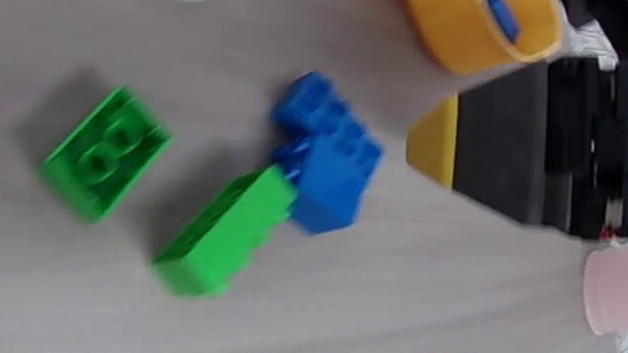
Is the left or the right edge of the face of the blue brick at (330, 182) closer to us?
Left.
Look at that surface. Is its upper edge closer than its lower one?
No.
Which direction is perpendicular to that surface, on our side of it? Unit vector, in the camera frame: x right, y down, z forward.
(0.68, -0.20, -0.71)
